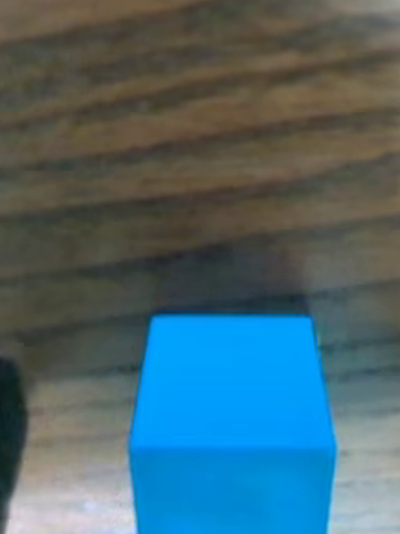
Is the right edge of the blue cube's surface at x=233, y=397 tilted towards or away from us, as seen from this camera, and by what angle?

0 degrees

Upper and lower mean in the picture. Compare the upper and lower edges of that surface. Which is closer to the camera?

the lower edge

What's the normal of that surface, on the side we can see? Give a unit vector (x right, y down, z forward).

(-0.03, -0.82, -0.58)

